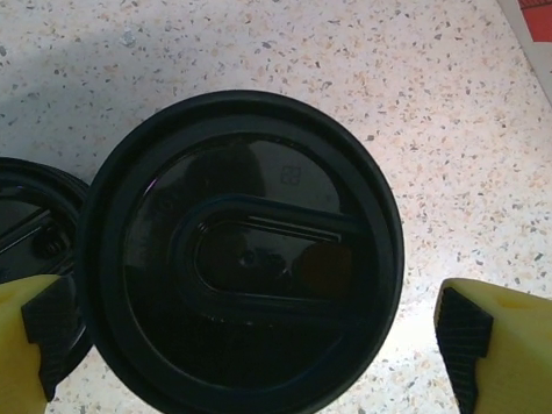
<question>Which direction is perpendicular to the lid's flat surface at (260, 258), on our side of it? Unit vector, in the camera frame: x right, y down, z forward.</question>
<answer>(0.13, 0.07, -0.99)</answer>
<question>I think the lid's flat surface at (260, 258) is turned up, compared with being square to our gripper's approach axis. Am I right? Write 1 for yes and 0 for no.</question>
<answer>1</answer>
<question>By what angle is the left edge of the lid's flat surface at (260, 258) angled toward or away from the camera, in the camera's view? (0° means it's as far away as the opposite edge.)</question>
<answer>toward the camera by 6 degrees</answer>
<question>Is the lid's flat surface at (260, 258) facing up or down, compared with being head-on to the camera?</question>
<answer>down</answer>
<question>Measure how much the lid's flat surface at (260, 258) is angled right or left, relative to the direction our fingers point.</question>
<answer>right by 6 degrees</answer>
